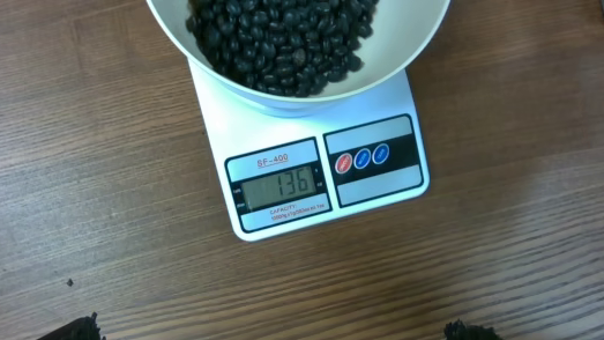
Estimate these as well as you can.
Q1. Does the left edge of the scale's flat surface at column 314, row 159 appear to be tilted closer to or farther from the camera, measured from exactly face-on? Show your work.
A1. Normal (right, down, forward): x=0.15, y=-0.01, z=-0.99
Result: closer to the camera

